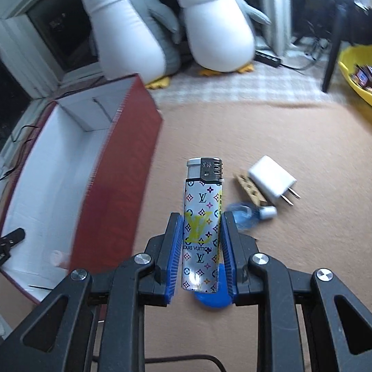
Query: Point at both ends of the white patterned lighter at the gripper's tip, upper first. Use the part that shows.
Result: (206, 157) and (198, 293)
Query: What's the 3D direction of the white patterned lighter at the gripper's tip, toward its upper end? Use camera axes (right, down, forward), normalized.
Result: (0.06, -0.99, 0.08)
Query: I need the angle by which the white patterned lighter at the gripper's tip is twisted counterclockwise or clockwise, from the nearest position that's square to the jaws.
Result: 3° clockwise
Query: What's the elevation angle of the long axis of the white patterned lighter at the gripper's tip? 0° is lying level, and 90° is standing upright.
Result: 19°
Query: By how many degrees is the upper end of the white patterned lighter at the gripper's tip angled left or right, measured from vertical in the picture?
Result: 3° right
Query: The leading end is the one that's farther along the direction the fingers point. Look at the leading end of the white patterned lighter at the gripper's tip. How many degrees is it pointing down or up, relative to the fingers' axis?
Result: 64° up
